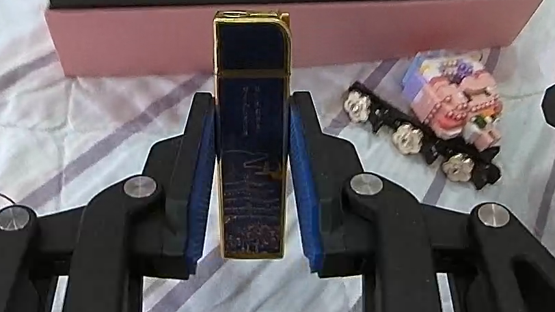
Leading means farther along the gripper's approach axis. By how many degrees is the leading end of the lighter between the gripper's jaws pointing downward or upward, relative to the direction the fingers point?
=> 75 degrees upward
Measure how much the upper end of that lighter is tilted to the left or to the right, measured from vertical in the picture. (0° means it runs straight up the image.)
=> 1 degree to the left
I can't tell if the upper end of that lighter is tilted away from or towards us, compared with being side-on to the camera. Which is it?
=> Towards us
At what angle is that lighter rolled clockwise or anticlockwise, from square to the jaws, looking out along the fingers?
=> 2 degrees anticlockwise
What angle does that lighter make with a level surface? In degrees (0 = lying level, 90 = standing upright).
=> 46 degrees
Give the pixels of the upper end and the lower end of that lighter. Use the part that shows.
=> 250,11 and 255,259
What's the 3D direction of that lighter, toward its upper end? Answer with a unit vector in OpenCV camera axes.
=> x=-0.01, y=-0.93, z=-0.38
